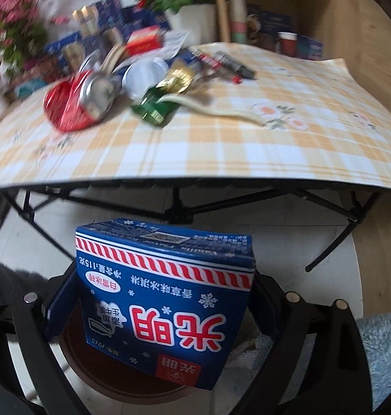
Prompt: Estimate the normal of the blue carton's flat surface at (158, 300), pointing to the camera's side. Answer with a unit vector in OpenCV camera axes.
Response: x=-0.19, y=0.05, z=-0.98

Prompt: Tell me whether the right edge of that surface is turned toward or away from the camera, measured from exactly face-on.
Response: toward

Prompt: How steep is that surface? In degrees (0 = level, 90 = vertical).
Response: 38°

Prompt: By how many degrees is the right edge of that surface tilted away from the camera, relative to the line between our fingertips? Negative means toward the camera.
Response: -21

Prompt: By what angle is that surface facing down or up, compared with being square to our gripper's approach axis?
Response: 13° up

